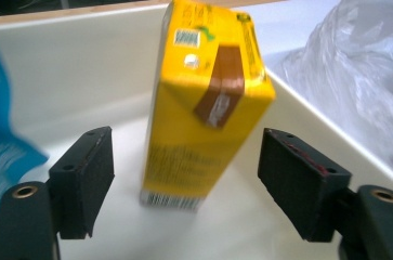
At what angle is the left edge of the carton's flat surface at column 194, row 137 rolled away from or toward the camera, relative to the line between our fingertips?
away by 6°

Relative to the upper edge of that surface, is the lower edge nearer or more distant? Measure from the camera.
more distant

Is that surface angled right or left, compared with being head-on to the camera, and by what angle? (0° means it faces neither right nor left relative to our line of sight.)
left by 2°

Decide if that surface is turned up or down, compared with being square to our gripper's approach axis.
down

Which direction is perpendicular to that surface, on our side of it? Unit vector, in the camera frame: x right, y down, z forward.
(-0.01, 0.74, -0.67)

